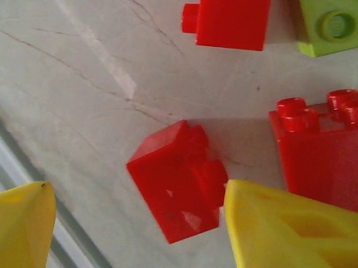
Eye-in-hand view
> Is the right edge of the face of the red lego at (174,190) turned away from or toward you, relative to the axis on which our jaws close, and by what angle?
13 degrees toward me
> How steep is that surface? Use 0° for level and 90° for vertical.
5 degrees
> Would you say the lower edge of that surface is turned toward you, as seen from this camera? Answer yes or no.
no
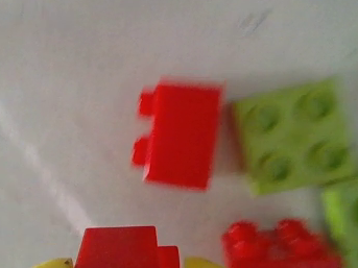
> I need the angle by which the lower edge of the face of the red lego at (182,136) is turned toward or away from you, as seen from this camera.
4 degrees away from me
